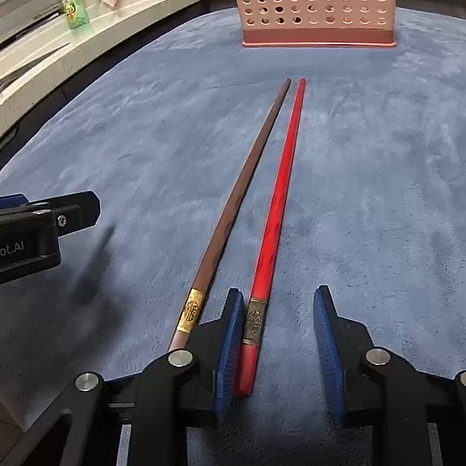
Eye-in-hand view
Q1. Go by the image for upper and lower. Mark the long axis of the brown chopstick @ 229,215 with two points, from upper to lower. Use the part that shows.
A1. 288,78 and 177,354

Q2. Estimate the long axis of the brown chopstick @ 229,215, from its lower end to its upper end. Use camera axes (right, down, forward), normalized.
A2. x=0.30, y=-0.78, z=0.55

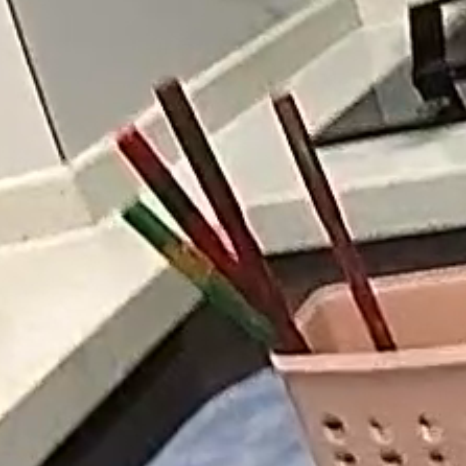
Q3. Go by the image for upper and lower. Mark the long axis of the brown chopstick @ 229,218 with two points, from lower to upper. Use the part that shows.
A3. 294,355 and 166,80

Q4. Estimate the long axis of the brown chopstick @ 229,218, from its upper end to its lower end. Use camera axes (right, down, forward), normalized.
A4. x=0.42, y=0.87, z=0.26

